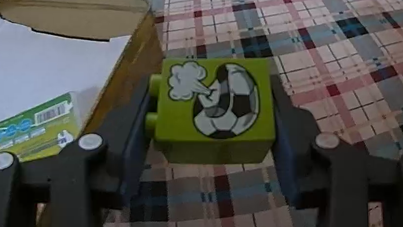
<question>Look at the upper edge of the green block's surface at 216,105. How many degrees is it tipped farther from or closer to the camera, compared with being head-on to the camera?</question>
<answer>farther from the camera by 24°</answer>
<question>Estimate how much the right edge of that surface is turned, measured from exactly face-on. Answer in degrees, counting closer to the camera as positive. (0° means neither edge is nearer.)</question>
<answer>0</answer>
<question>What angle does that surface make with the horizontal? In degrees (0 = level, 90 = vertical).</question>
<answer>13°</answer>
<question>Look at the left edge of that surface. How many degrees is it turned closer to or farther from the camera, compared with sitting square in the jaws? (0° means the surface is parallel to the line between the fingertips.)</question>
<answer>farther from the camera by 2°</answer>
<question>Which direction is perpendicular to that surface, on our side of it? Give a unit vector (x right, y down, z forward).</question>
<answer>(-0.03, -0.39, -0.92)</answer>
